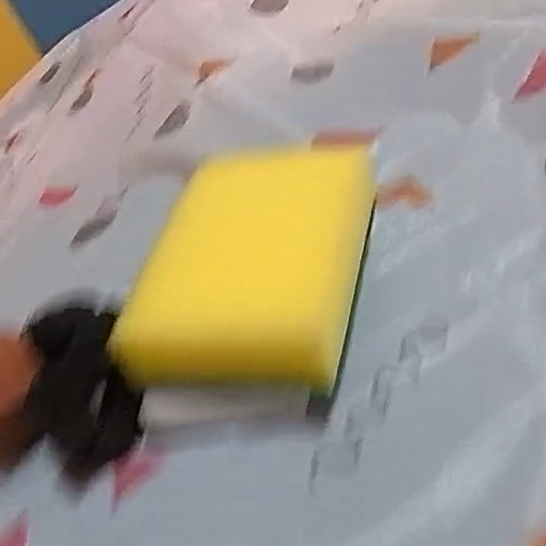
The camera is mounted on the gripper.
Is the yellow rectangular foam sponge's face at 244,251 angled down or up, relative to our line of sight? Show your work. Normal (right, down, forward): (-0.26, -0.72, -0.64)
Result: Up
